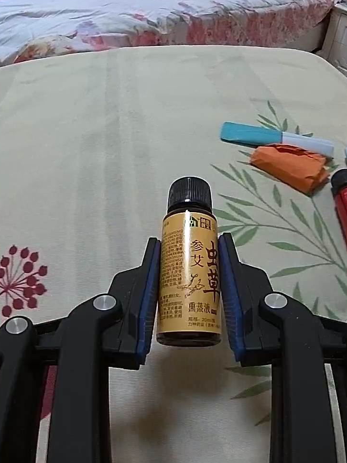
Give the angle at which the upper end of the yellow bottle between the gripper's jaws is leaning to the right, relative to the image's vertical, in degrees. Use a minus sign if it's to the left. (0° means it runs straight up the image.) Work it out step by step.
Ends: upper [186, 177]; lower [191, 347]
Result: -2
